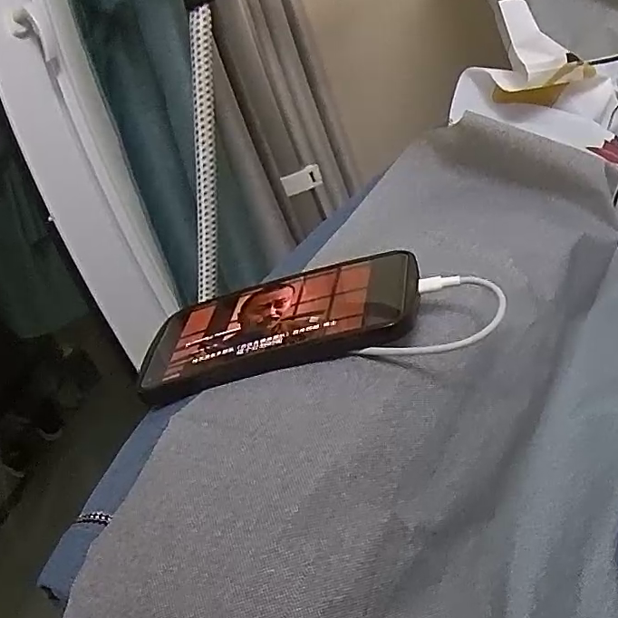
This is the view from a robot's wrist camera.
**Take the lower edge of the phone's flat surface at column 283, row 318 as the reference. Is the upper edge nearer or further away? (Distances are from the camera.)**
further away

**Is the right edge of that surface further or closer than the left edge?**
closer

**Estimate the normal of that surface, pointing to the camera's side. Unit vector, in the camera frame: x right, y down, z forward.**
(-0.32, -0.80, -0.50)

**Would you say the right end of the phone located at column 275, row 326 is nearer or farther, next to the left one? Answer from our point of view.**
nearer

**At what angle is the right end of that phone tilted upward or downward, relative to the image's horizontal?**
up by 16°

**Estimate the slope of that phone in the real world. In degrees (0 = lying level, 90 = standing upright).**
6°

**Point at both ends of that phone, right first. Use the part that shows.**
column 421, row 290 and column 134, row 373

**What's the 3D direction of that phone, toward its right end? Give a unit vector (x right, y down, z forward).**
(0.94, -0.22, -0.25)

